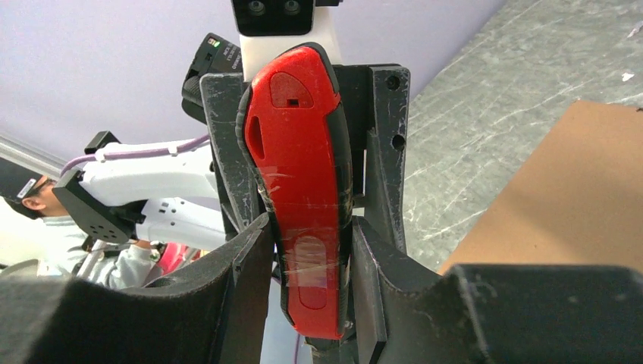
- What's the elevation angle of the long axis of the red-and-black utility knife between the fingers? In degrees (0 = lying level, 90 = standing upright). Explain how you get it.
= Ends: lower (325, 340); upper (284, 45)
Axis, upper to lower (right, down, forward): (0.10, 0.87, 0.48)
Up: (-0.74, -0.49, -0.46)
Result: 46 deg
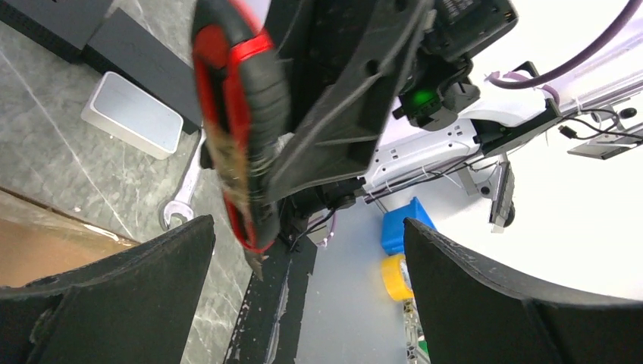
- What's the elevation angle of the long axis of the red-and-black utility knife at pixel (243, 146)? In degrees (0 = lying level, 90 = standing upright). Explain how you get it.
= Ends: upper (228, 0); lower (258, 278)
Axis, lower to upper (right, down, forward): (0.09, -0.66, -0.75)
Up: (0.80, -0.39, -0.45)
Result: 42 deg
